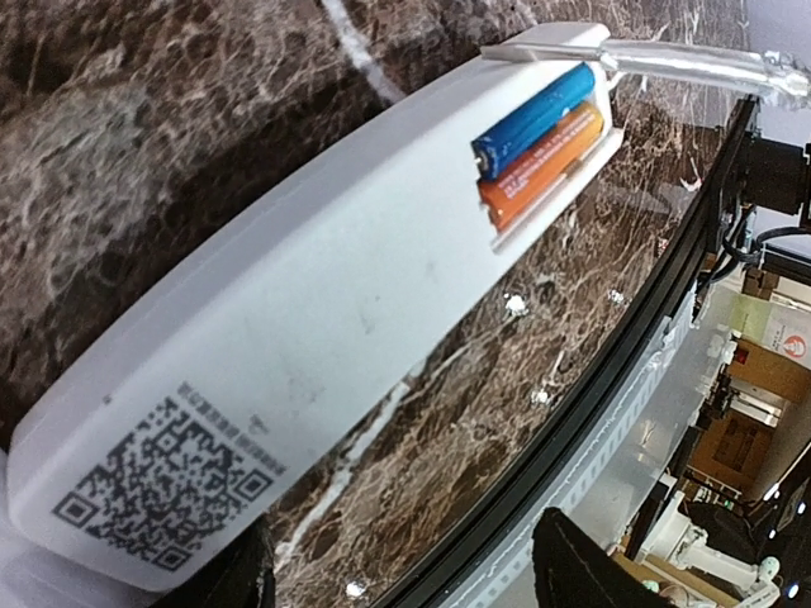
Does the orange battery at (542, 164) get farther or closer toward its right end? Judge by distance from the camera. farther
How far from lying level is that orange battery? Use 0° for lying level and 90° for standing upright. 2°
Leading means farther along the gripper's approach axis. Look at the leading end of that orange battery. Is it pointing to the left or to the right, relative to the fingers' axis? right
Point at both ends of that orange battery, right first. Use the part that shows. (599, 112) and (485, 216)
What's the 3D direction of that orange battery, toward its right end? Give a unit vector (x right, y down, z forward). (0.70, -0.66, 0.27)
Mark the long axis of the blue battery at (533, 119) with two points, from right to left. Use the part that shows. (592, 71) and (475, 168)
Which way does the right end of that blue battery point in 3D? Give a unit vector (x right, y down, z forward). (0.69, -0.67, 0.28)
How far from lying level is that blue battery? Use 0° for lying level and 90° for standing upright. 1°
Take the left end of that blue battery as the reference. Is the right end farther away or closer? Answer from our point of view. farther away
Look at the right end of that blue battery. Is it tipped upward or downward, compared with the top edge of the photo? up
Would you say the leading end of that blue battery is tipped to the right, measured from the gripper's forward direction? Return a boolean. true
